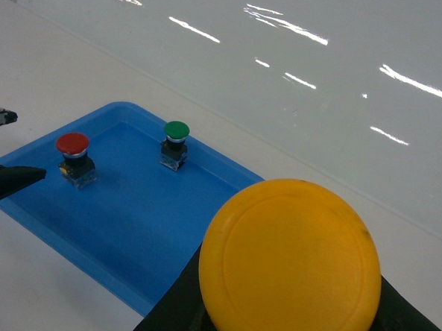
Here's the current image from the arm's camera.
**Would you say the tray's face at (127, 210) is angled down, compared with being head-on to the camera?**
No

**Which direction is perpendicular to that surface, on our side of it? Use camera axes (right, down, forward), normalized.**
(0.21, -0.69, -0.69)

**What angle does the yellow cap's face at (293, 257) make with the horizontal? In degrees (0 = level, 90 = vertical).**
29 degrees

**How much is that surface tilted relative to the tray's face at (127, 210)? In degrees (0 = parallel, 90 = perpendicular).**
29 degrees

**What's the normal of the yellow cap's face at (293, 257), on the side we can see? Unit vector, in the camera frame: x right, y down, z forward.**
(-0.07, -0.36, -0.93)

